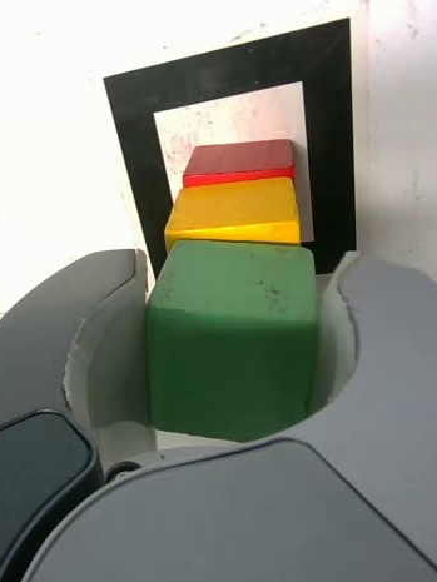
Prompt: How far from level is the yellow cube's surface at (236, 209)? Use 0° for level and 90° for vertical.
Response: 87°

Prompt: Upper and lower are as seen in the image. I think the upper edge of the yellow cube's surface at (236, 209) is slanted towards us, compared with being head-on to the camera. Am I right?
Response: No

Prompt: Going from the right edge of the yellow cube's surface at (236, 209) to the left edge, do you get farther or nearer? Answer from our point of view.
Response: Farther

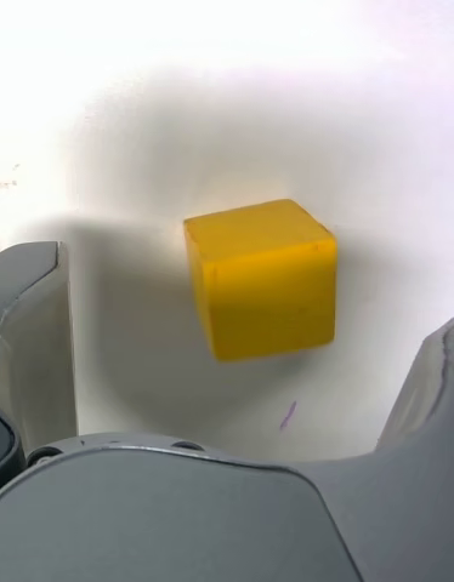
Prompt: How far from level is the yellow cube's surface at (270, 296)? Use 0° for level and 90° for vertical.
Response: 3°

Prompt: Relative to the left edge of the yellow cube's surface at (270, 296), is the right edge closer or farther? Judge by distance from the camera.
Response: Farther

